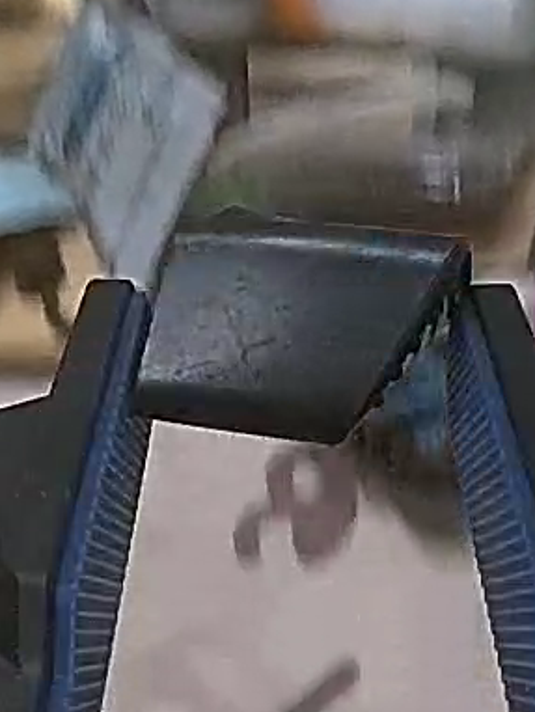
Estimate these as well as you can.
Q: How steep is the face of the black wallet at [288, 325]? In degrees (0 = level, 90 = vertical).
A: 10°.
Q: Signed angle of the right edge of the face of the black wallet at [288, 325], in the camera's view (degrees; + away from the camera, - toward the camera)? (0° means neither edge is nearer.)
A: -4
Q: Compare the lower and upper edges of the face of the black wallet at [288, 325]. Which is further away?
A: Upper.
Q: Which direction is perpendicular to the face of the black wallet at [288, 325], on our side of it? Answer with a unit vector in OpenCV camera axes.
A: (-0.08, -0.44, -0.89)
